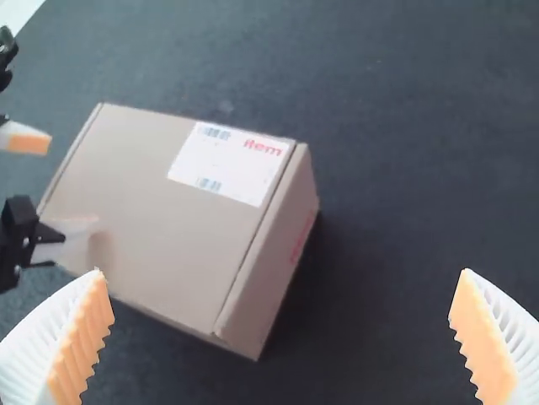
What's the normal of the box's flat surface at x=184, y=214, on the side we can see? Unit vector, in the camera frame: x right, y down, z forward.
x=-0.20, y=-0.47, z=-0.86

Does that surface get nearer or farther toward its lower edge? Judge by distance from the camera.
Nearer.

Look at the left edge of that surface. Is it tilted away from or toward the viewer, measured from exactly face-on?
Away.

